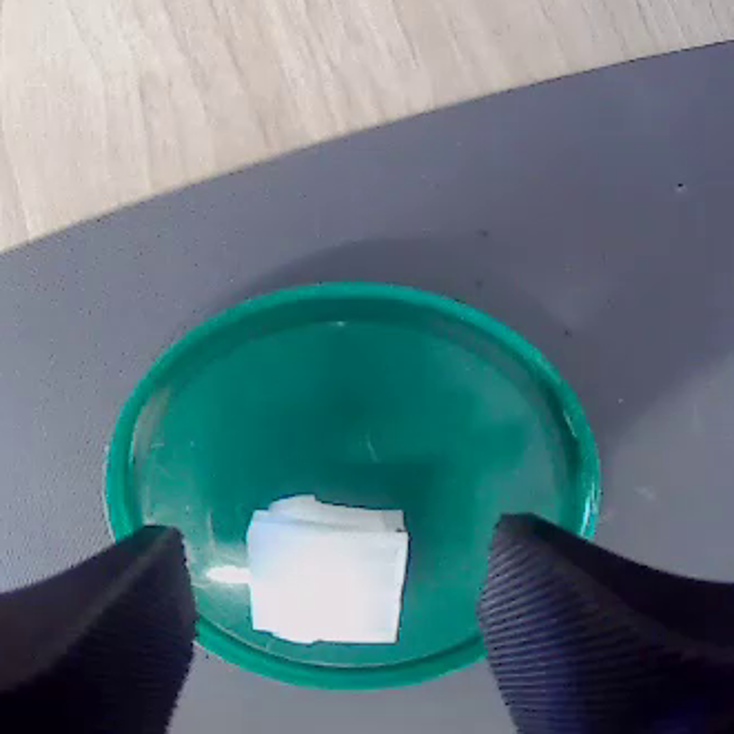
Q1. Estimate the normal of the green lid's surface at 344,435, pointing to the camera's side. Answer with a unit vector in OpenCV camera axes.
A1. (0.03, 0.19, -0.98)

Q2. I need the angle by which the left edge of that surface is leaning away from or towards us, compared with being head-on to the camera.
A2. 0°.

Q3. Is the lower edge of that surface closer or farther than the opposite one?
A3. Farther.

